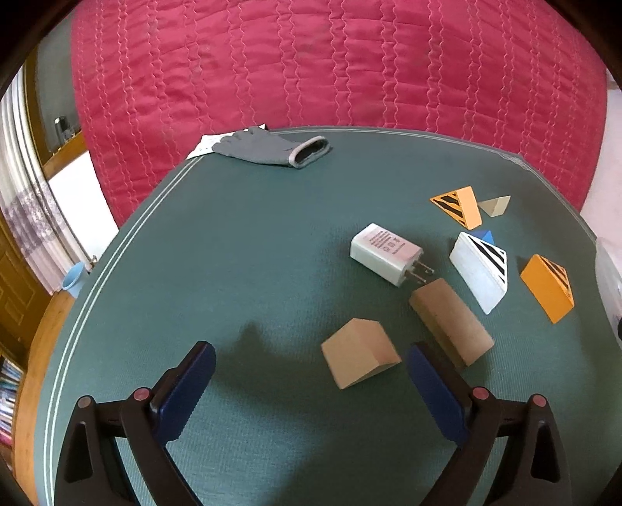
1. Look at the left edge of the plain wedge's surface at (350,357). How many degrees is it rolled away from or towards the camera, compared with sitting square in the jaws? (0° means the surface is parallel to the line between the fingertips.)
46 degrees away from the camera
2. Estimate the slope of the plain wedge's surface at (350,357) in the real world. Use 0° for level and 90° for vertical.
45 degrees
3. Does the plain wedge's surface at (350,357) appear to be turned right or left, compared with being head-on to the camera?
Left
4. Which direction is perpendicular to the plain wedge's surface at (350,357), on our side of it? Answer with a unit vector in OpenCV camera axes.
[-0.71, -0.30, -0.63]
